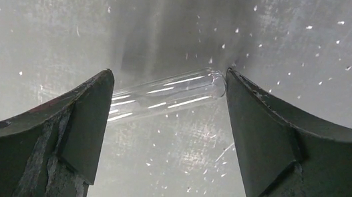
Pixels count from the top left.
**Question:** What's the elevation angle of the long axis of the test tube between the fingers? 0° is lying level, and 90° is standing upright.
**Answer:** 0 deg

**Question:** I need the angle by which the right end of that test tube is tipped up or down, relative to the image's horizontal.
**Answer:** up by 13 deg

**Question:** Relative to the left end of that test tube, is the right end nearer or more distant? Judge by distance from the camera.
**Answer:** nearer

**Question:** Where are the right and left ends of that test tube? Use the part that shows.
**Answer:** (225, 82) and (105, 110)

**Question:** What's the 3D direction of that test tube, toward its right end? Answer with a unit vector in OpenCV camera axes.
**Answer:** [0.94, -0.22, -0.28]

